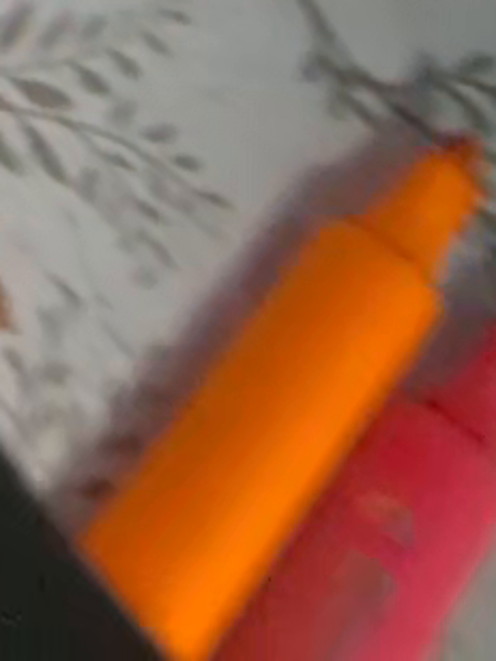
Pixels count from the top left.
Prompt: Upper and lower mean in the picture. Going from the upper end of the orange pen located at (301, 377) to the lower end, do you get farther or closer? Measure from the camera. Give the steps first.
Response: Ends: lower (132, 621); upper (466, 138)
Axis, upper to lower (right, down, forward): (-0.57, 0.70, -0.42)
Result: closer

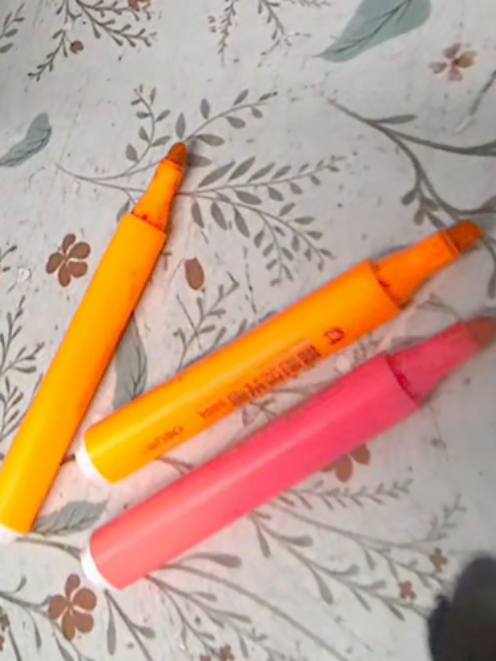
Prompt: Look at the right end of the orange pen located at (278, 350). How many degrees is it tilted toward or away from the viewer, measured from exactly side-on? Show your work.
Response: Ends: right (479, 228); left (82, 467)
Axis, left to right (right, down, forward): (0.83, -0.49, -0.26)
Result: toward the viewer by 15°

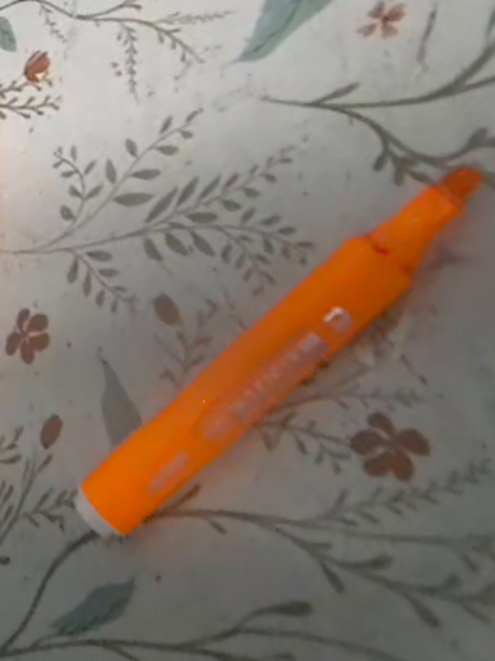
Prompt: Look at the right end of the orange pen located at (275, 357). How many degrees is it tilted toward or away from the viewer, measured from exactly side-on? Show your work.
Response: Ends: right (480, 174); left (89, 524)
Axis, left to right (right, down, forward): (0.71, -0.68, -0.17)
Result: toward the viewer by 10°

